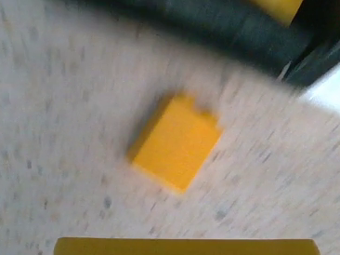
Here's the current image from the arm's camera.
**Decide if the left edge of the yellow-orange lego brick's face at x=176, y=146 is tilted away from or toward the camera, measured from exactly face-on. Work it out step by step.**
Normal (right, down, forward): (0.28, 0.14, -0.95)
Result: toward

